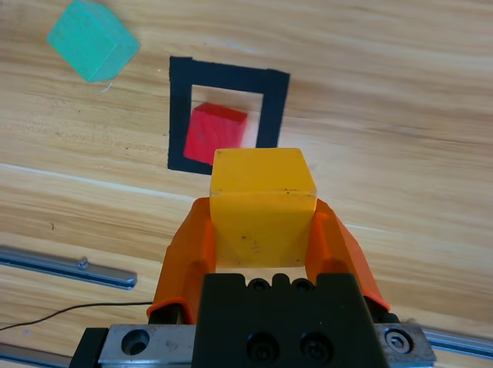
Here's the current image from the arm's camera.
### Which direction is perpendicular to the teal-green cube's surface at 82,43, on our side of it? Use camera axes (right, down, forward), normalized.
(-0.11, 0.39, -0.91)

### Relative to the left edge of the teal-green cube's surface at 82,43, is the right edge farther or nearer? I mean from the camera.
Nearer

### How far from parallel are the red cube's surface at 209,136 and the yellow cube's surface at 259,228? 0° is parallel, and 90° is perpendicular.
17°

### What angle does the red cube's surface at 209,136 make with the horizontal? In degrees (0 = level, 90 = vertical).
5°

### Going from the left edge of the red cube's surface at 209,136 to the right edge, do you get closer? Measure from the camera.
Yes

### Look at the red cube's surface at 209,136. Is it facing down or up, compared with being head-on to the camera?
Down

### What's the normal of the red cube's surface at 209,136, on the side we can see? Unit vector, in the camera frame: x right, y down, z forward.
(-0.17, 0.32, -0.93)

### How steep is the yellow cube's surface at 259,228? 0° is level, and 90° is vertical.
12°

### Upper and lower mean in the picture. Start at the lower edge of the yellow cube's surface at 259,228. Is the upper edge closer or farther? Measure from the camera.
Closer

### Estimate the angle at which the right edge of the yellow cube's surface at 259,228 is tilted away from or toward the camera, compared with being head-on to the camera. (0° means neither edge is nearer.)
5° away from the camera

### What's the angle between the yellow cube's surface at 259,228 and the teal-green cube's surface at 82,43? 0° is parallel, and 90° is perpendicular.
12°

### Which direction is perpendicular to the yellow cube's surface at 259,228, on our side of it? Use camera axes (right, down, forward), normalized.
(0.03, 0.53, -0.85)

